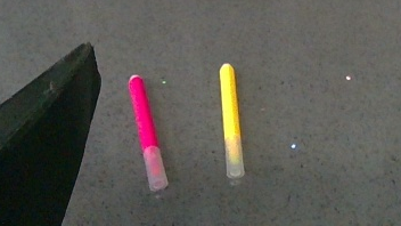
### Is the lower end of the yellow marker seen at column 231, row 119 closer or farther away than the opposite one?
Closer

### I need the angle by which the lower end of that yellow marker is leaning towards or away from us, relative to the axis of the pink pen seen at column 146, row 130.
3° away from us

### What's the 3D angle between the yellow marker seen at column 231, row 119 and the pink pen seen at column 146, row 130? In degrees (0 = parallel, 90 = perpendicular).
15°

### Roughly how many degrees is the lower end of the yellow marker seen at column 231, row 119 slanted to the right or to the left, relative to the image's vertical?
5° to the right

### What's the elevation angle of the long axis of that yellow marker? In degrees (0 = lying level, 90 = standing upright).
9°

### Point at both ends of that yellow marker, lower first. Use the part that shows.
column 236, row 177 and column 226, row 64

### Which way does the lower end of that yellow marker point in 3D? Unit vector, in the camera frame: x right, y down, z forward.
x=0.04, y=0.84, z=-0.54

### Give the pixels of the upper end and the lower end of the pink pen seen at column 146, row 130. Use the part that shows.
column 134, row 75 and column 159, row 190

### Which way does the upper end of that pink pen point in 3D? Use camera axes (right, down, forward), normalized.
x=-0.28, y=-0.74, z=0.61

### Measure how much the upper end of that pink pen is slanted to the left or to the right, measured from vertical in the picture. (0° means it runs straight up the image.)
12° to the left

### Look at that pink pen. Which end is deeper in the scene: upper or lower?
The upper end

